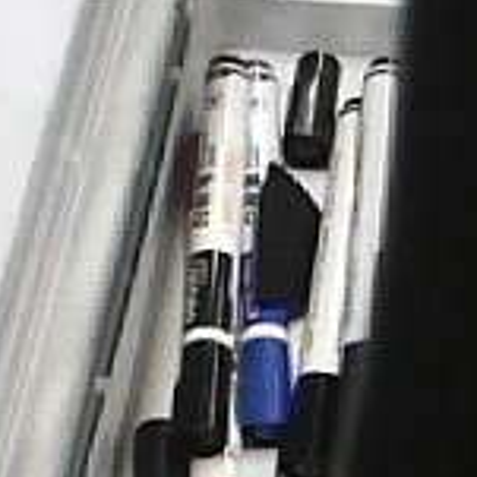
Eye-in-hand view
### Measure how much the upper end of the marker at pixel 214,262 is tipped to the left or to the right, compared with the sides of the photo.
Right by 5°

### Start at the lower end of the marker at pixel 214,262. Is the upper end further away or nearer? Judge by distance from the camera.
Further away

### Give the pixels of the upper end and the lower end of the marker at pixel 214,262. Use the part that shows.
230,57 and 198,457

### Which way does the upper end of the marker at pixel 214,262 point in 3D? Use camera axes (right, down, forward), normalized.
x=0.06, y=-0.78, z=0.62

